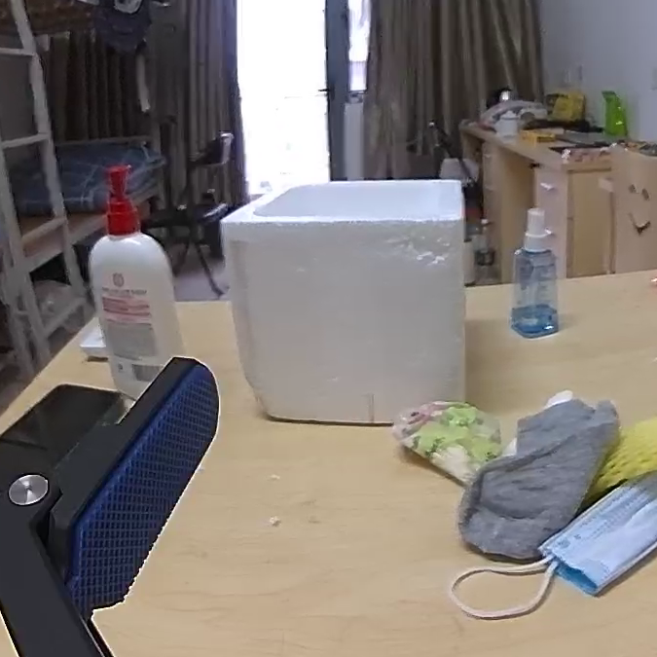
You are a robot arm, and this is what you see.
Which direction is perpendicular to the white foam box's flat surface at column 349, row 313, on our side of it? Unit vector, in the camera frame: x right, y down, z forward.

x=-0.17, y=0.39, z=-0.91

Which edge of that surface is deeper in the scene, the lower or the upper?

lower

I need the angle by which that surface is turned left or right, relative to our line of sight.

8 degrees left

